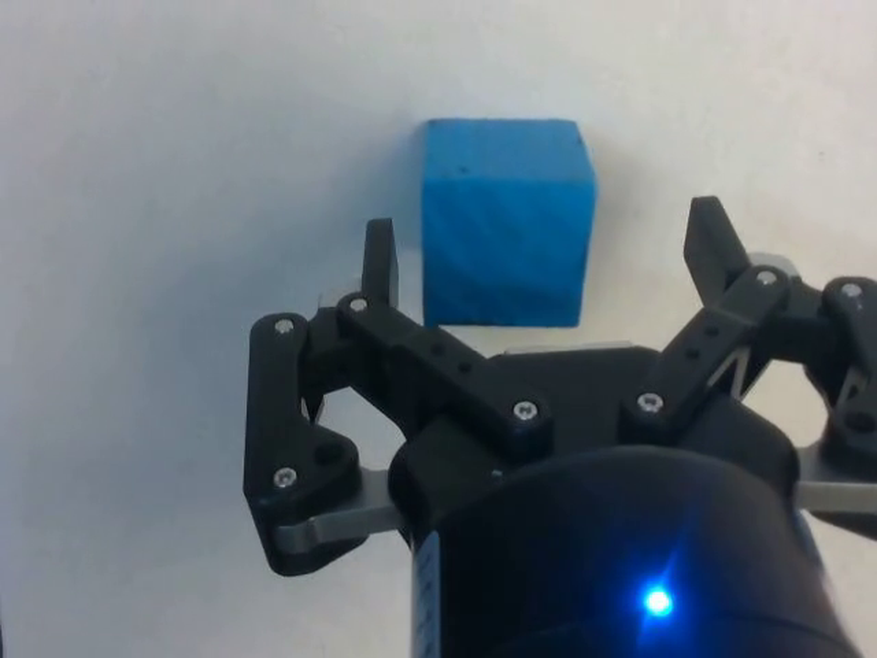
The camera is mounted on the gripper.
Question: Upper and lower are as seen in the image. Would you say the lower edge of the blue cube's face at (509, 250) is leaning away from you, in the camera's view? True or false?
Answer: True.

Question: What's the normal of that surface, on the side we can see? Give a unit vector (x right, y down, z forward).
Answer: x=-0.06, y=0.52, z=-0.85

